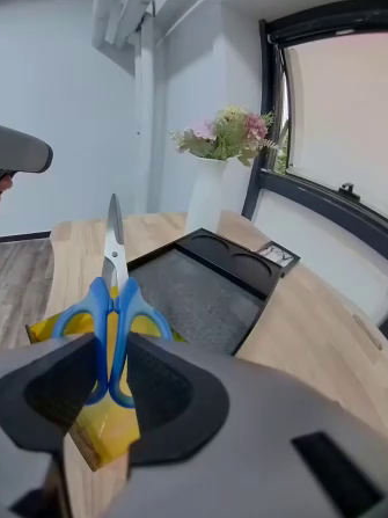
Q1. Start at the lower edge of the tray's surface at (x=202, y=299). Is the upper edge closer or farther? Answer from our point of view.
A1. farther

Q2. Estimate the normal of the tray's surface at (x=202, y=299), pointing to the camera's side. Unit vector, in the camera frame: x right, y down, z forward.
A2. x=0.21, y=-0.80, z=-0.56

